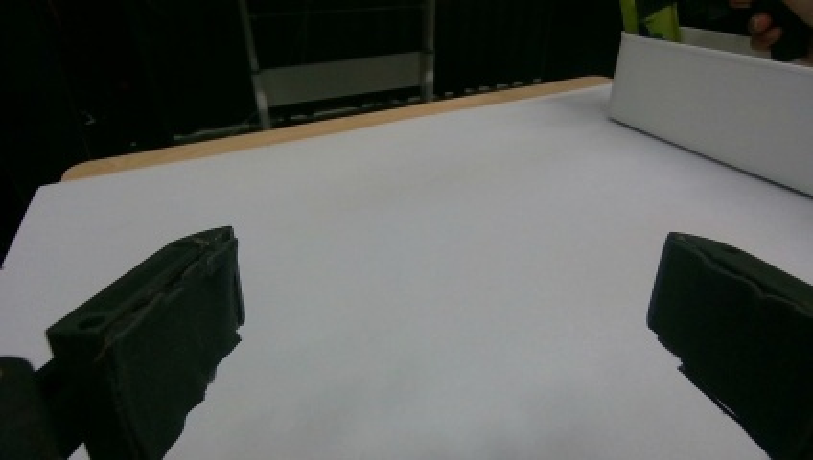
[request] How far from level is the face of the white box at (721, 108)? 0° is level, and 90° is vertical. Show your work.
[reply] Normal (right, down, forward): [-0.89, 0.29, -0.35]
Up: [0.00, -0.82, -0.57]
Result: 88 degrees.
